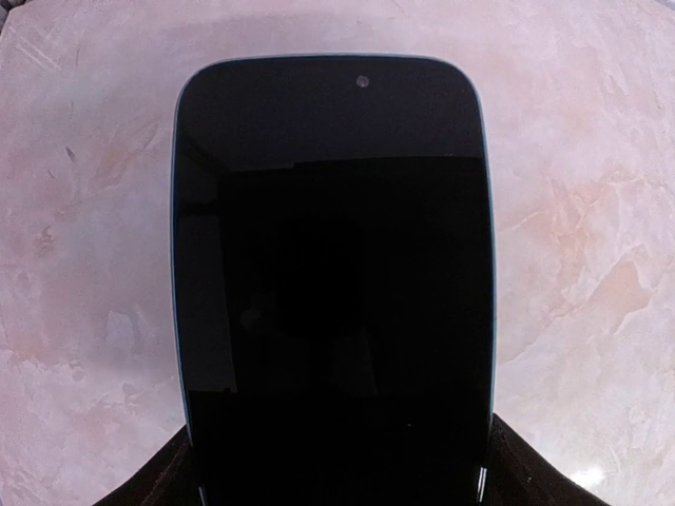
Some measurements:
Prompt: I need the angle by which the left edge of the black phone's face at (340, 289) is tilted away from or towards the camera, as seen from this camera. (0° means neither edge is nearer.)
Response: Towards the camera by 1°.

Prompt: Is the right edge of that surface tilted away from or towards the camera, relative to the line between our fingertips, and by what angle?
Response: Away from the camera by 1°.

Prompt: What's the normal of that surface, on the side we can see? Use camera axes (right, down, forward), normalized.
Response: (0.01, -0.03, -1.00)

